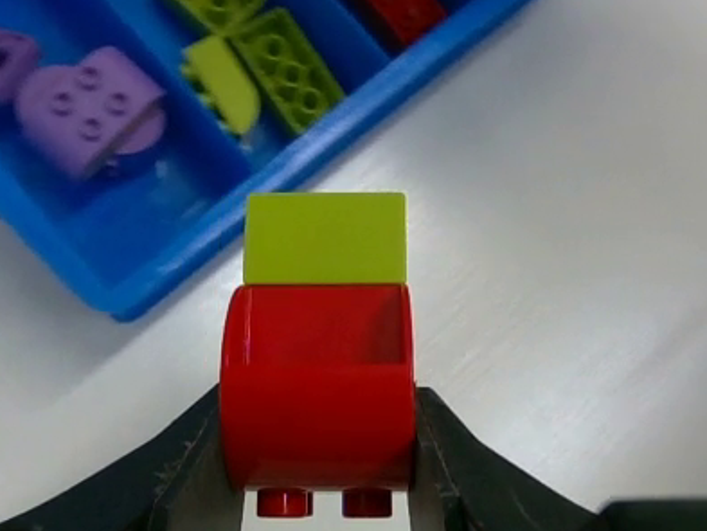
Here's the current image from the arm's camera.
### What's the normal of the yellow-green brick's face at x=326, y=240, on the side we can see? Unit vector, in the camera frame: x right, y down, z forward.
x=0.02, y=-0.42, z=-0.90

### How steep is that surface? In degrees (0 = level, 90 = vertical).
19°

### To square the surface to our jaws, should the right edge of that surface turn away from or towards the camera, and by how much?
turn it 2° towards the camera

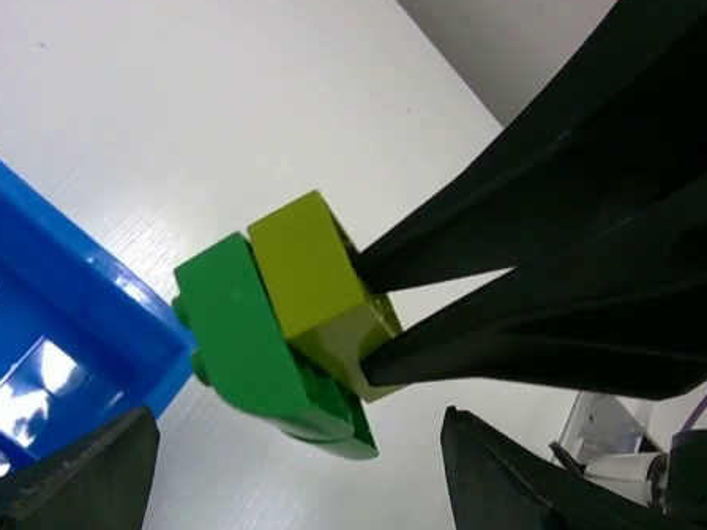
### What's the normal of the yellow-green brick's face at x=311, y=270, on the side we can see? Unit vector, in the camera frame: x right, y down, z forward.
x=-0.26, y=-0.41, z=-0.87

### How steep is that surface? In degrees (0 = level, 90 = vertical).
49°

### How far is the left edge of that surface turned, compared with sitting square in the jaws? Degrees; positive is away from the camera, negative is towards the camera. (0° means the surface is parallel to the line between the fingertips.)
17

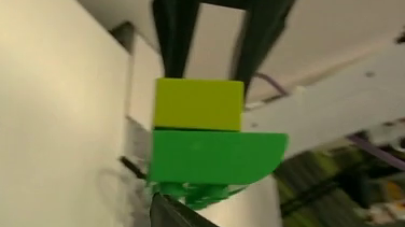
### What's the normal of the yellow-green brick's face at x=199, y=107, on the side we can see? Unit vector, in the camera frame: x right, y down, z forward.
x=0.14, y=-0.27, z=-0.95

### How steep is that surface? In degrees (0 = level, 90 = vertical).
57°

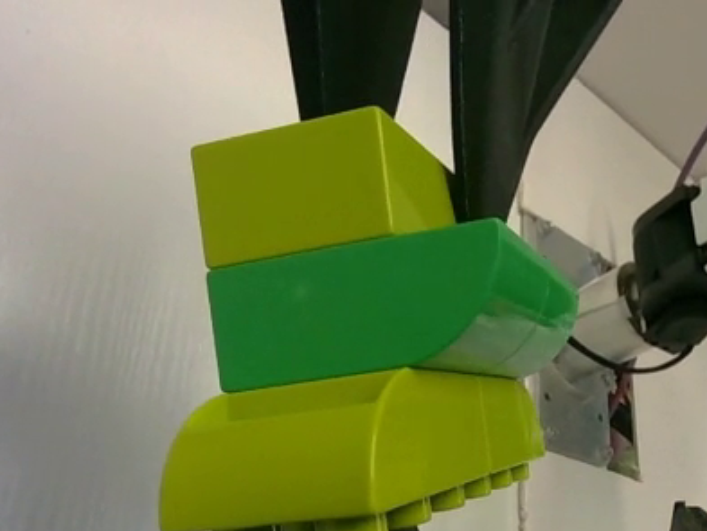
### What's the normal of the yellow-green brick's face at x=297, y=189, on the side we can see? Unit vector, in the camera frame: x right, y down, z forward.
x=-0.40, y=-0.18, z=-0.90

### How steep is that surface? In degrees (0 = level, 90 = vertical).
58°

